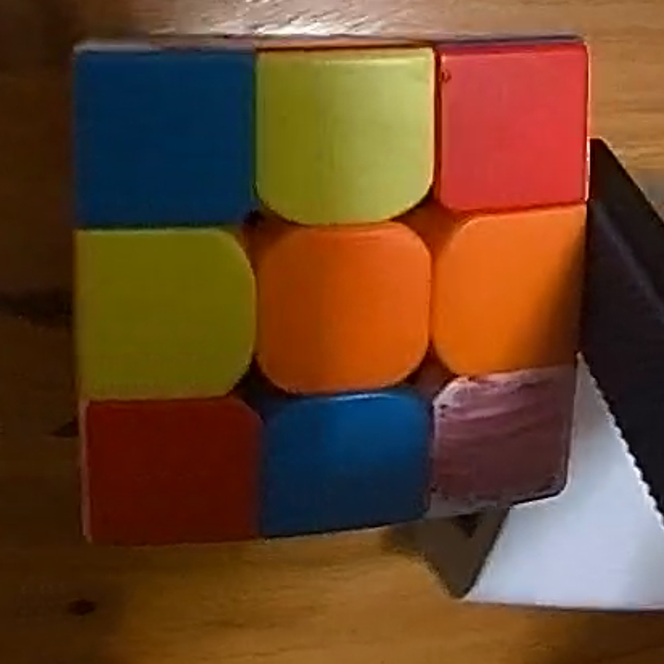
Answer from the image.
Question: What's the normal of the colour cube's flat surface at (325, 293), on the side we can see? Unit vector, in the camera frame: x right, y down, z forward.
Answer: [0.21, 0.32, -0.93]

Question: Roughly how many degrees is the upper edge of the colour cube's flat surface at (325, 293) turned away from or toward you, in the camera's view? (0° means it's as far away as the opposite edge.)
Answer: toward by 17 deg

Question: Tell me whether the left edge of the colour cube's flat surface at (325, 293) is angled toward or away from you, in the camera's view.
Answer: toward

